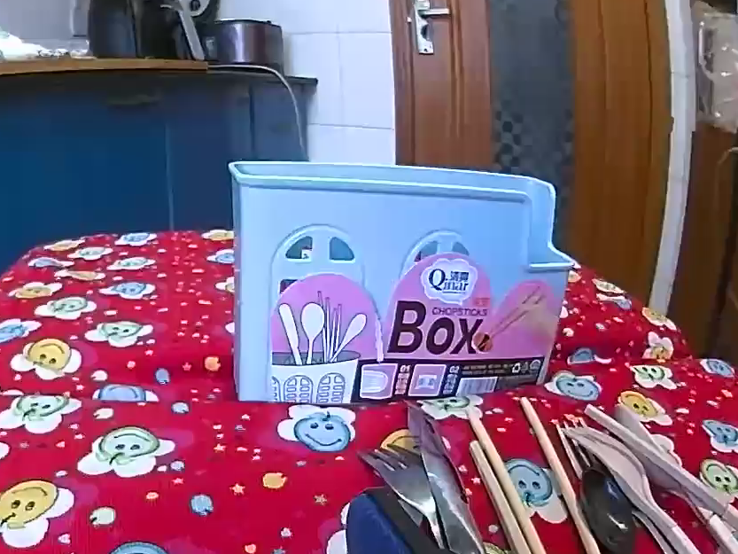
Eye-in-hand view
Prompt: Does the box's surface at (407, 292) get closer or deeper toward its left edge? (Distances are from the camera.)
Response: Closer.

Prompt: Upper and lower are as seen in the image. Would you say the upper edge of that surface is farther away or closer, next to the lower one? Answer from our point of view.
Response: Closer.

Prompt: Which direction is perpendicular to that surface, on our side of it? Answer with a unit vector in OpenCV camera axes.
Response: x=0.30, y=0.32, z=-0.90

